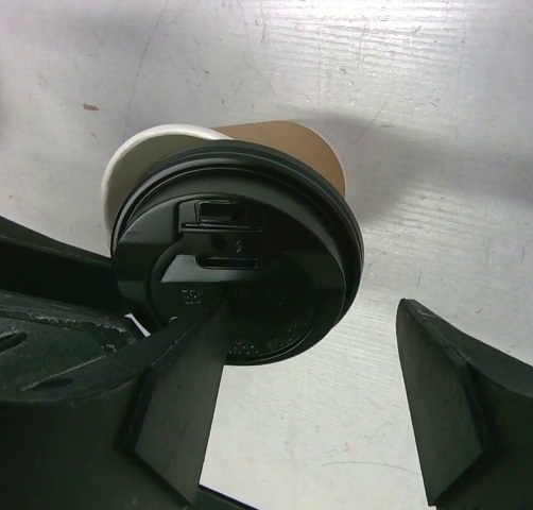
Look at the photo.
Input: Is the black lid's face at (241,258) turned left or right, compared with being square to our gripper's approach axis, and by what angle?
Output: 2° left
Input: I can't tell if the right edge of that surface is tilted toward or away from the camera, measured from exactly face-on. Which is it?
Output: toward the camera
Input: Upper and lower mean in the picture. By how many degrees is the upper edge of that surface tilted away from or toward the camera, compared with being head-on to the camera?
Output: 37° toward the camera
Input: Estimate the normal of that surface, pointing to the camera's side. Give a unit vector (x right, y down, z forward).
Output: [-0.14, 0.58, -0.80]
